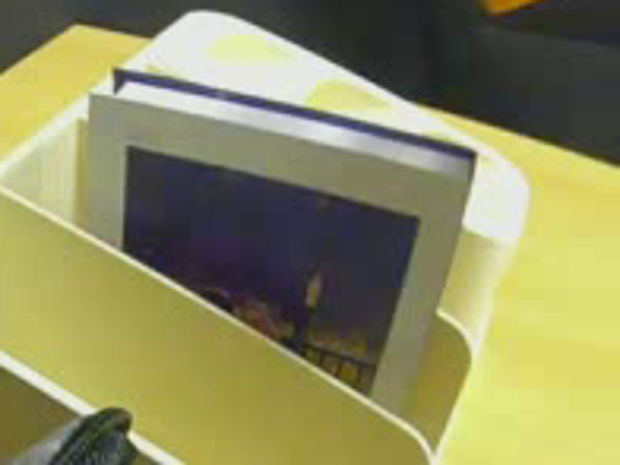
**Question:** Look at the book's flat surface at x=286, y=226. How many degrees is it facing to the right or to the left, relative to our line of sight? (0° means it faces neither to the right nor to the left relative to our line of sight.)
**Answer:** Left by 20 deg.

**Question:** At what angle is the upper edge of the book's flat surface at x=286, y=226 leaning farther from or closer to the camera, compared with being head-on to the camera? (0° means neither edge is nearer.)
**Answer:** Closer by 30 deg.

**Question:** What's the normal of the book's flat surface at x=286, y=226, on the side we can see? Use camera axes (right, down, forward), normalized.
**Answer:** (-0.28, 0.48, -0.83)

